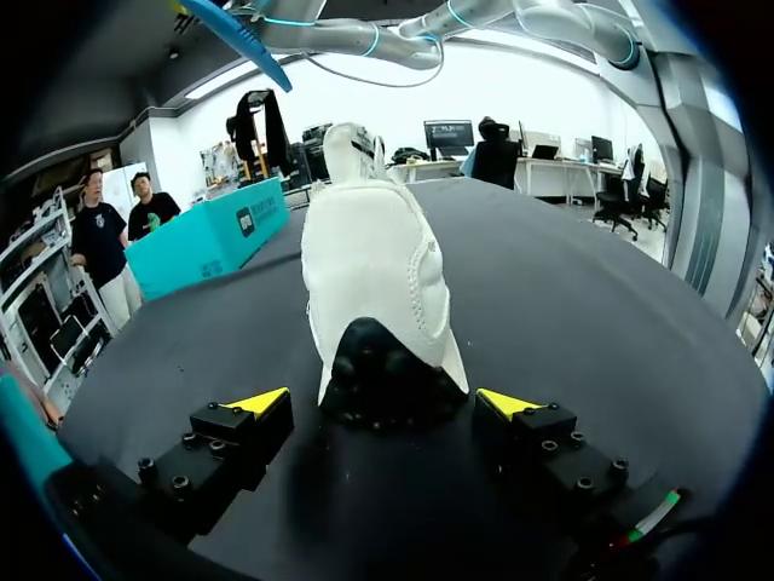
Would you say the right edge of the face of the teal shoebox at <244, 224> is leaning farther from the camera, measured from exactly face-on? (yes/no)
Yes
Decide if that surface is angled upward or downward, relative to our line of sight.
Up
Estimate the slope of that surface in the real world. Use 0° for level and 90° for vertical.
88 deg
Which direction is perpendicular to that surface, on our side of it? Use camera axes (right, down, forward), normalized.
(0.98, -0.18, -0.06)
